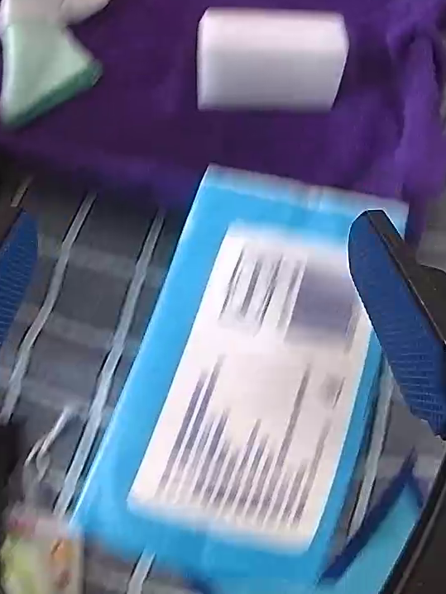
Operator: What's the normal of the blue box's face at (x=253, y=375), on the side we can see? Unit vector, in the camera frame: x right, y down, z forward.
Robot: x=-0.06, y=-0.29, z=-0.96
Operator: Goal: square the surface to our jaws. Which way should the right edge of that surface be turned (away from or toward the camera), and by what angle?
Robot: Turn it 7 degrees away from the camera.
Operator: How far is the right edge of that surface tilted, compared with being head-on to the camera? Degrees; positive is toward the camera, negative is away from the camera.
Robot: 0
